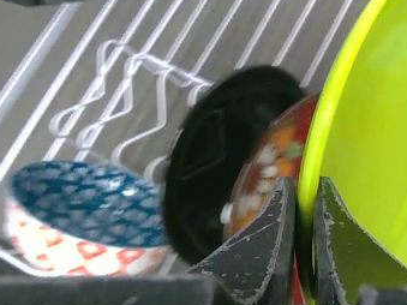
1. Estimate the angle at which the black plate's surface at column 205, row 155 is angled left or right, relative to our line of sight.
36° right
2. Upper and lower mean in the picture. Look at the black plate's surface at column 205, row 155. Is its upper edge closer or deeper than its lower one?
closer
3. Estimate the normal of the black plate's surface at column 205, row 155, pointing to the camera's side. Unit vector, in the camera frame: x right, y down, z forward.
(0.57, 0.24, -0.79)
